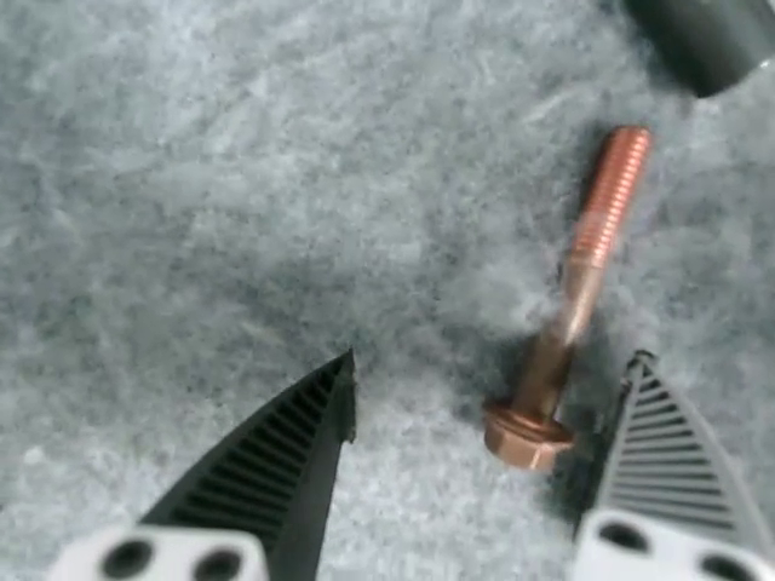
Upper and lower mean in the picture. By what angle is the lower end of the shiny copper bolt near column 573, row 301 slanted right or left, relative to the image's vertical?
20 degrees left

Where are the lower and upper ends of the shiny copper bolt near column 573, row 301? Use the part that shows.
column 514, row 467 and column 636, row 126

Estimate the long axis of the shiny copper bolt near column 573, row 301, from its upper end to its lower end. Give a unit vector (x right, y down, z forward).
(-0.28, 0.95, 0.16)

